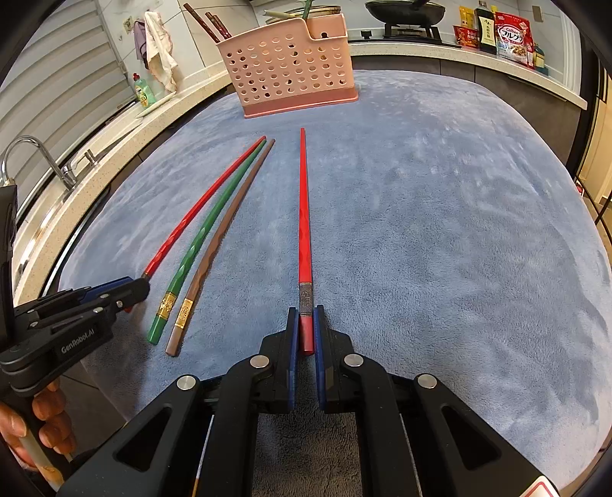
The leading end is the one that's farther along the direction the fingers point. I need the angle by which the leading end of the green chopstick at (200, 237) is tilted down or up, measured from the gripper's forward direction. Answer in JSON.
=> {"direction": "up", "degrees": 42}
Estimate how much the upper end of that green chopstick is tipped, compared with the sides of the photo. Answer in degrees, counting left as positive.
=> -29
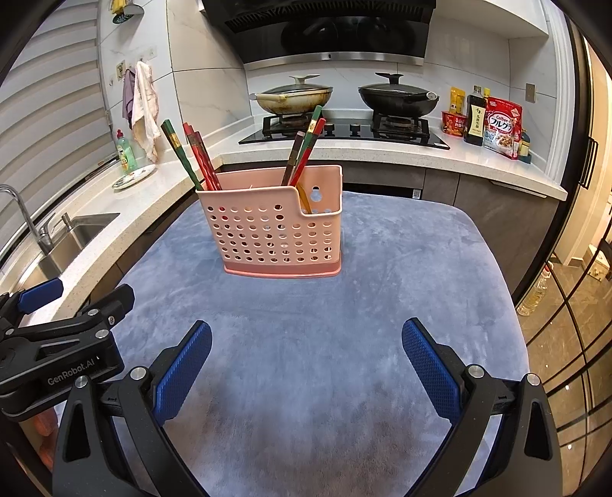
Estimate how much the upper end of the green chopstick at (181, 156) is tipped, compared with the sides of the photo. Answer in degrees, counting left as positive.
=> 28
